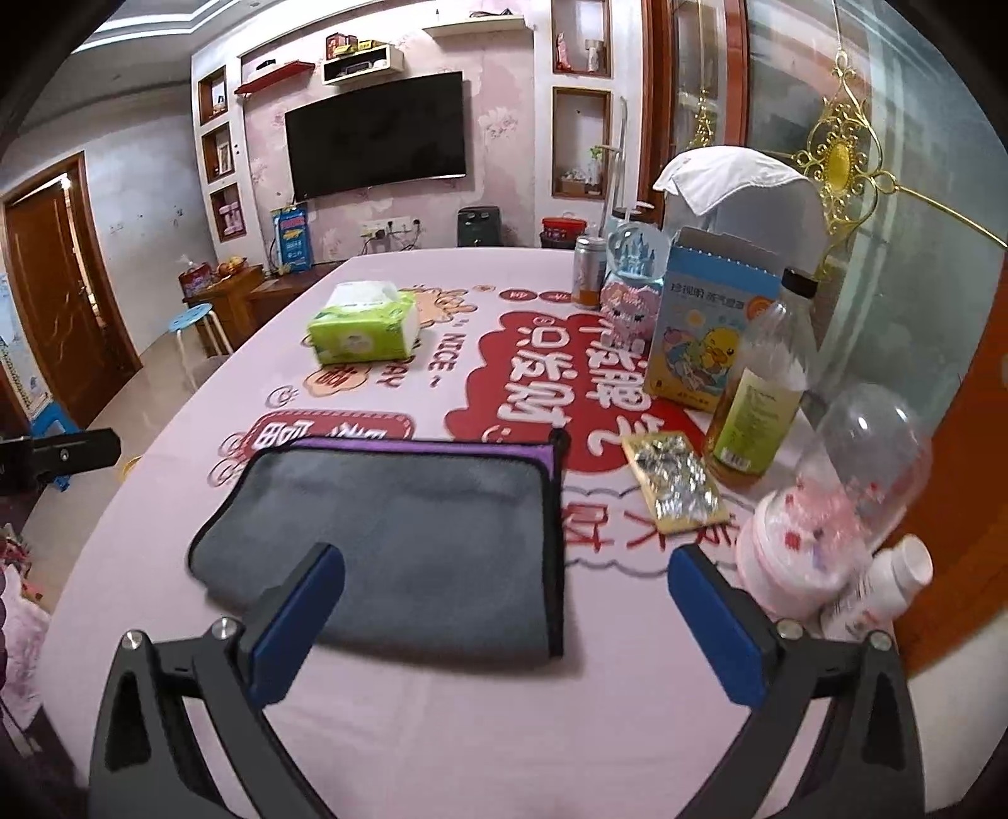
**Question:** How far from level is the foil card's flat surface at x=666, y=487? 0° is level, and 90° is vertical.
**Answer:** 1 degree.

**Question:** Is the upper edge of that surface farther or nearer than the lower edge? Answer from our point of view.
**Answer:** Farther.

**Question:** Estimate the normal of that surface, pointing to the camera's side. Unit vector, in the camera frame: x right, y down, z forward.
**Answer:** [-0.04, -0.77, -0.63]

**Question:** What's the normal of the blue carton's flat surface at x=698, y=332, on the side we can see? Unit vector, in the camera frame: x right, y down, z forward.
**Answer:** [-0.43, 0.58, -0.69]

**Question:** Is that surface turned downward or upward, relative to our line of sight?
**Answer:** Downward.

